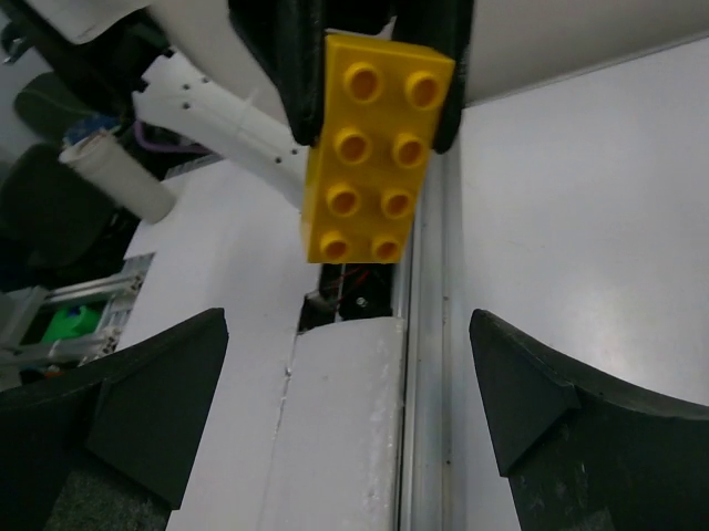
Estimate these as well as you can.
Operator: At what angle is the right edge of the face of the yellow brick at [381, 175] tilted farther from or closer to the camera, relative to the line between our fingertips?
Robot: 12° farther
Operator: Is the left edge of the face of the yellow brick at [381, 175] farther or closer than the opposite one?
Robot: closer
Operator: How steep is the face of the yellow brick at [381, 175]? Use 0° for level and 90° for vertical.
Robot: 76°
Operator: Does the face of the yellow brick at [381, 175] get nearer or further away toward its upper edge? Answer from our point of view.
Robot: nearer
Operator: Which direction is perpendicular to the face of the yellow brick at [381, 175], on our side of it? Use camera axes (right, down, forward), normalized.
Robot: x=0.18, y=0.54, z=-0.82
